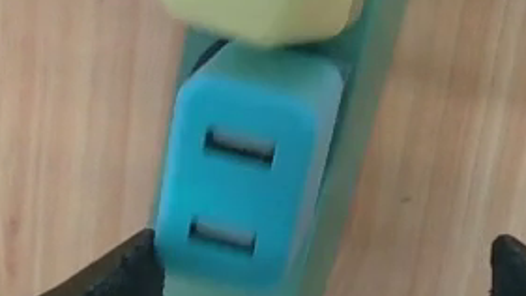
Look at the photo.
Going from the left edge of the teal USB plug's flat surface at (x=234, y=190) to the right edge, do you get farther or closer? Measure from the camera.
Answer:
closer
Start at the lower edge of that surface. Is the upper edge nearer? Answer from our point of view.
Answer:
yes
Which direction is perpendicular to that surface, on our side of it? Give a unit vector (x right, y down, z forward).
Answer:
x=-0.23, y=0.26, z=-0.94
